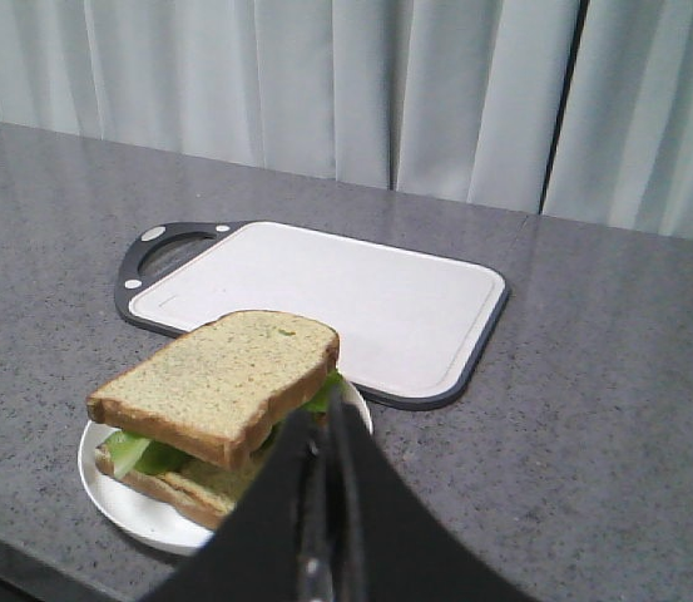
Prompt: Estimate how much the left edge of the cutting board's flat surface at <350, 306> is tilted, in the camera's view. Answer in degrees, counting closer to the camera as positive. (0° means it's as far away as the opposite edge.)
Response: 4

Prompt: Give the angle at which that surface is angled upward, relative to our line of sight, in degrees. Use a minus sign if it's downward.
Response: 59

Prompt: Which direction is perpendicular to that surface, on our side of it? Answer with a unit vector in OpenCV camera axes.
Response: x=0.03, y=-0.86, z=-0.50

